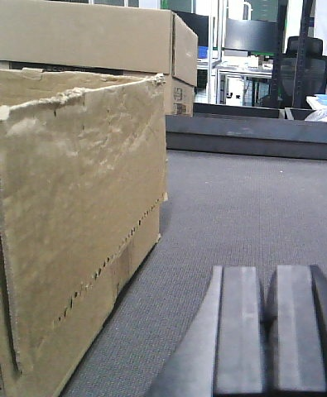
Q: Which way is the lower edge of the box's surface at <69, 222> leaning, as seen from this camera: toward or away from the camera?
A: Away
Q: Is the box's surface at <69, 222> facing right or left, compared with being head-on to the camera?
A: Right
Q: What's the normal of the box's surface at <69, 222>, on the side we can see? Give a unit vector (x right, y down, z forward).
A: [0.97, 0.09, -0.22]
